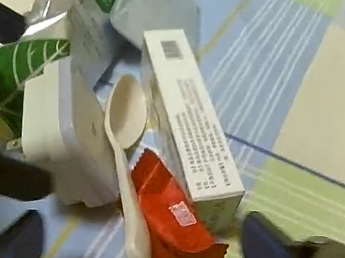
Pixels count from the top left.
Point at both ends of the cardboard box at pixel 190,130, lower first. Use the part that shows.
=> 224,233 and 154,28
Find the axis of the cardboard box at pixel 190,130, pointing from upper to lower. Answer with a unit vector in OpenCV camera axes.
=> [0.24, 0.76, -0.60]
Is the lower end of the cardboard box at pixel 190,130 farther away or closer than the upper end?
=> closer
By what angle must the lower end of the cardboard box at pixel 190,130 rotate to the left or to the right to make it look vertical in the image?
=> turn it to the left by 19 degrees
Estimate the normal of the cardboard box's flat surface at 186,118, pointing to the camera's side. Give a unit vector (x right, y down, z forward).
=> [0.09, -0.65, -0.76]
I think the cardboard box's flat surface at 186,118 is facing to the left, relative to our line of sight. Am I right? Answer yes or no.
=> no
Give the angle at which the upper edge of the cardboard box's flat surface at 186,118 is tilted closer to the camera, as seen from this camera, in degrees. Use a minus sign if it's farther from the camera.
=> -42
